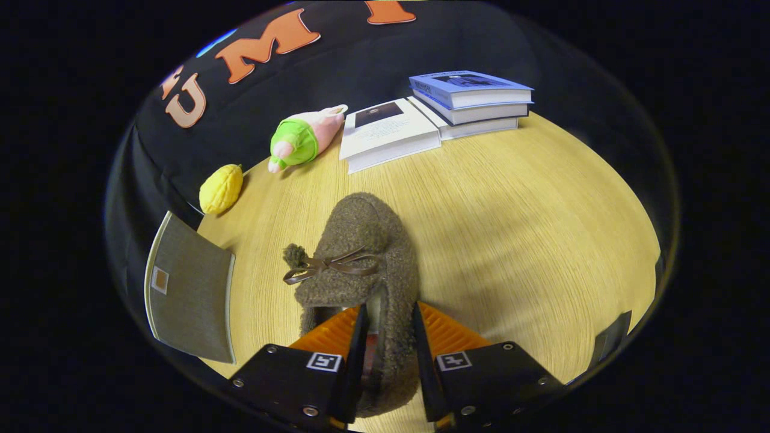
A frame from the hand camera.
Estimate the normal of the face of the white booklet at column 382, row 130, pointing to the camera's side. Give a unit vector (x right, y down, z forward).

(-0.30, -0.55, -0.78)

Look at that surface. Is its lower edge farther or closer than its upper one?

Closer.

